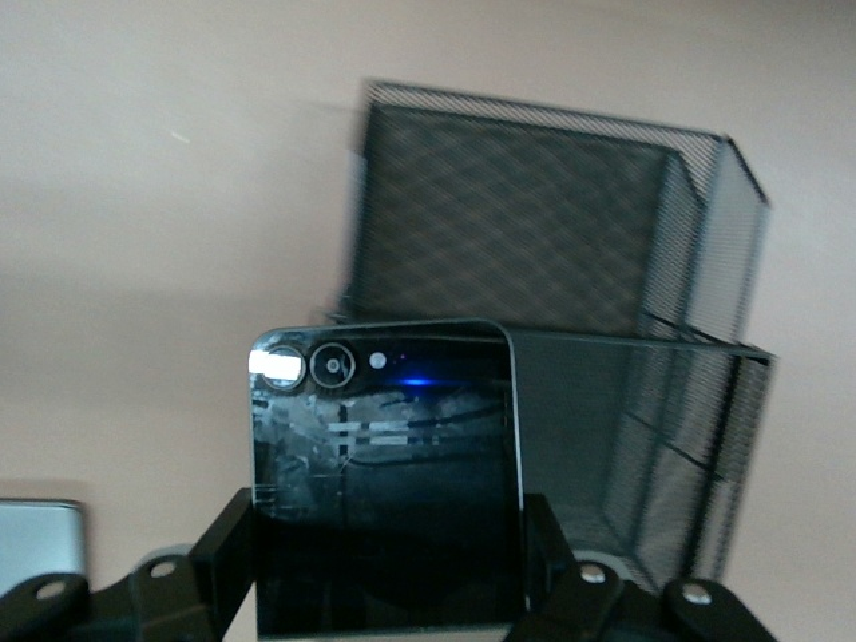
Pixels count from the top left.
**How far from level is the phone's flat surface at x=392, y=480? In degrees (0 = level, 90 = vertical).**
16°

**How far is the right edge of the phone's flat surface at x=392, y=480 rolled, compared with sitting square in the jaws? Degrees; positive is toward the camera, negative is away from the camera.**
0

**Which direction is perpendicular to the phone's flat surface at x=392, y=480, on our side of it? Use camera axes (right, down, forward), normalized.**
x=0.00, y=-0.07, z=-1.00

